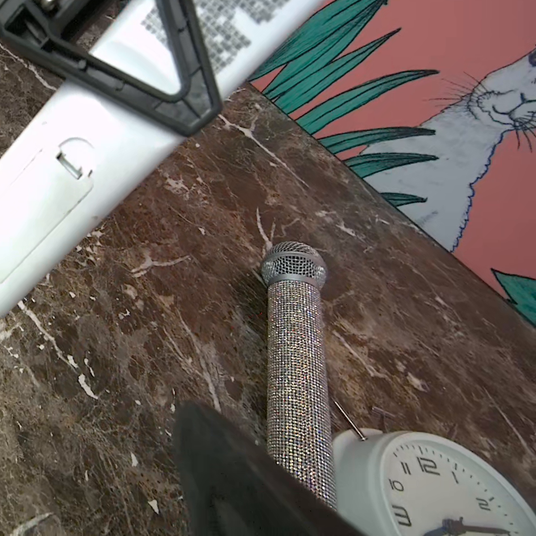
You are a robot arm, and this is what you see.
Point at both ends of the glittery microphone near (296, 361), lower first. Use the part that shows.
(298, 496) and (294, 242)

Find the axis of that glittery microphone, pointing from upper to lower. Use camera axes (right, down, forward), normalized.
(-0.05, 0.81, -0.58)

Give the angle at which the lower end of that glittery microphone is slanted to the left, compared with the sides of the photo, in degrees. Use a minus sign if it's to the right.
-1

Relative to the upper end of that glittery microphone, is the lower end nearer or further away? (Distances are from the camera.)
Nearer

